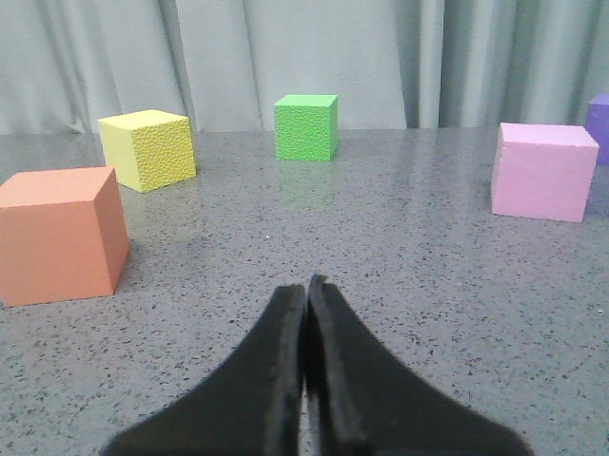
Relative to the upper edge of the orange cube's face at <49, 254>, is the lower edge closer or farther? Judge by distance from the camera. Farther
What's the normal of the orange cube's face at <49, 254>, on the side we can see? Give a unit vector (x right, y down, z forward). x=0.21, y=0.44, z=-0.87
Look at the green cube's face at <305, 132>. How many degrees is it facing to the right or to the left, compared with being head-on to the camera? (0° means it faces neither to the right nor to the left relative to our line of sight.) 11 deg left
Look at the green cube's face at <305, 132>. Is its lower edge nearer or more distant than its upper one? More distant
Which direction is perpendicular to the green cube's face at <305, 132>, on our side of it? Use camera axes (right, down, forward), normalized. x=-0.19, y=0.47, z=-0.86
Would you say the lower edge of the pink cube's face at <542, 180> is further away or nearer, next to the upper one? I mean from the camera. Further away
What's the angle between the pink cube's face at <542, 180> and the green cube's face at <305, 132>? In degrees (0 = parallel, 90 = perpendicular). 9 deg
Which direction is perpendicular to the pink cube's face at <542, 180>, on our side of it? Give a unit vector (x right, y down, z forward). x=-0.34, y=0.41, z=-0.84
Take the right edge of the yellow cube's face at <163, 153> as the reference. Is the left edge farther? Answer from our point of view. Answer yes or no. No
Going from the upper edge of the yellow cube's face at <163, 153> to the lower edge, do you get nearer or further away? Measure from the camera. Further away
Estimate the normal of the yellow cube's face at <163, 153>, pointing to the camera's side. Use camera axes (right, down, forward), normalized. x=0.73, y=0.29, z=-0.62
